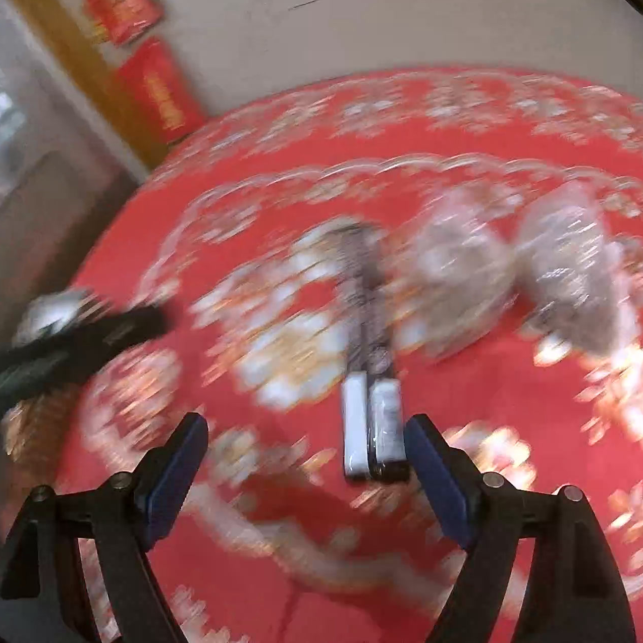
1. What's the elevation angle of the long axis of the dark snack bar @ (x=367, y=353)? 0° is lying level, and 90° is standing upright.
3 degrees
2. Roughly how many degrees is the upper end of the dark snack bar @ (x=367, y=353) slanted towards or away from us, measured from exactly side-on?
away by 35 degrees
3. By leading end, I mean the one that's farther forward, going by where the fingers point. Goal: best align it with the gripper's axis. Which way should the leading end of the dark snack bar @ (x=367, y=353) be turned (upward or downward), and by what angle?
turn it down by 42 degrees
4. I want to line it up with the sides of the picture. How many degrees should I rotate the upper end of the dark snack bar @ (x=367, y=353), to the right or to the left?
turn it right by 5 degrees
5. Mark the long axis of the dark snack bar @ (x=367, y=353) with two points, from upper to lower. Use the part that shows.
(x=351, y=222) and (x=375, y=484)
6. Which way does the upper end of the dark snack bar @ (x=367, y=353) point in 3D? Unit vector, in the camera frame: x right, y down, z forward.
x=-0.01, y=-0.82, z=0.58
